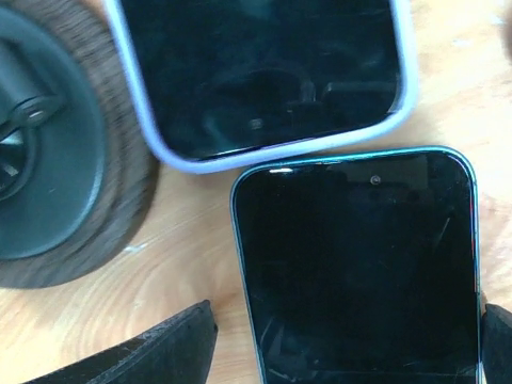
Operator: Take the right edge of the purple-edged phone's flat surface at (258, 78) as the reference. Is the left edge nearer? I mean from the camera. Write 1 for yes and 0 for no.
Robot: 0
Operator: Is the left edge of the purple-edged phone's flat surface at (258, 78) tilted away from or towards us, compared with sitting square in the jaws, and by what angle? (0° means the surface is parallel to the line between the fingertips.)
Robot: 0 deg
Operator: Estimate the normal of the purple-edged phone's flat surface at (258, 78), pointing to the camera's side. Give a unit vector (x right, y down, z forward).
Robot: [-0.19, 0.13, -0.97]
